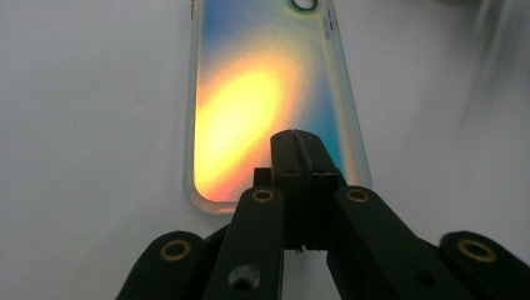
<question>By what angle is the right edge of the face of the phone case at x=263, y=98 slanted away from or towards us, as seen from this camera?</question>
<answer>13 deg away</answer>
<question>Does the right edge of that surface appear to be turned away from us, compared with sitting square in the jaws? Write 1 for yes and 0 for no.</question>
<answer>1</answer>
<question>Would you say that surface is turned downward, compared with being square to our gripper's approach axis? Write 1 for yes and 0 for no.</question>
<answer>0</answer>
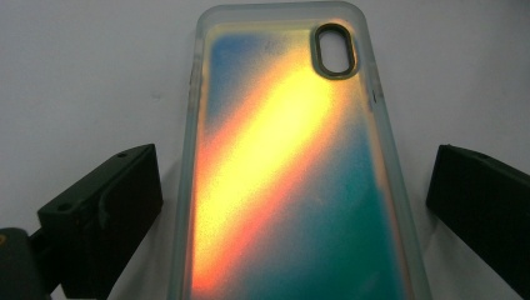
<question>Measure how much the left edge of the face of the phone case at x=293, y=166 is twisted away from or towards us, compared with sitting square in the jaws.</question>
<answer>0 deg</answer>
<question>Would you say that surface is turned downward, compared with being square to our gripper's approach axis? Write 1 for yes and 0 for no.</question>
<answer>0</answer>
